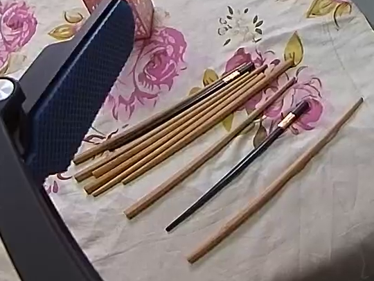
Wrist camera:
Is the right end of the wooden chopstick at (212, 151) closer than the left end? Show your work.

Ends: right (294, 78); left (126, 216)
Axis, left to right (right, down, forward): [0.76, -0.64, 0.12]
Result: no

